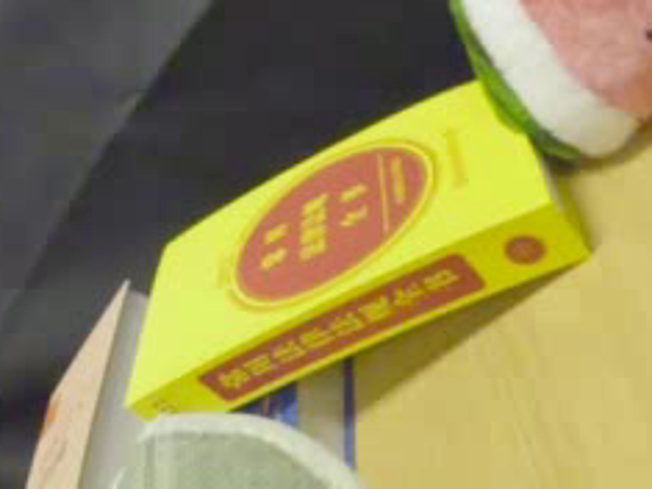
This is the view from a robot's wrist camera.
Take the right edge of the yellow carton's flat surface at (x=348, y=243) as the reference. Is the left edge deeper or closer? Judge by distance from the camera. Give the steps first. Normal (right, down, forward): [-0.59, -0.64, -0.49]
Result: deeper
